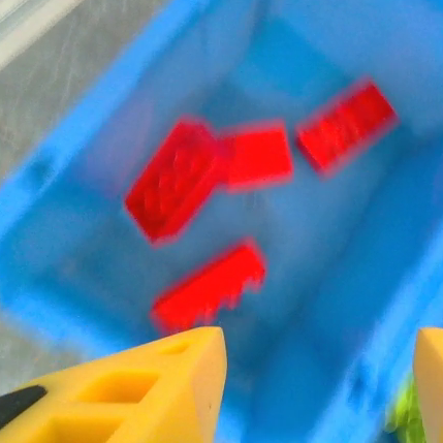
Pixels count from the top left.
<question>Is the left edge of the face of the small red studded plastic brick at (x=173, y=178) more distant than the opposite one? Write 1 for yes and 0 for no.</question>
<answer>1</answer>
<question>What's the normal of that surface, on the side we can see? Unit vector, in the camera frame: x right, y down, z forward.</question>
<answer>x=-0.25, y=0.01, z=-0.97</answer>
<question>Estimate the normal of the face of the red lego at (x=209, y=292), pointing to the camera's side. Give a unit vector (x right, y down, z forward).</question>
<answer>x=0.00, y=-0.03, z=-1.00</answer>
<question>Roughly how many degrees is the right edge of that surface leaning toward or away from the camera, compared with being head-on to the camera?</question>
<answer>Toward by 1 degree</answer>
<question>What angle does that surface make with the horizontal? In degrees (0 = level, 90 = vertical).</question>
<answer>1 degree</answer>
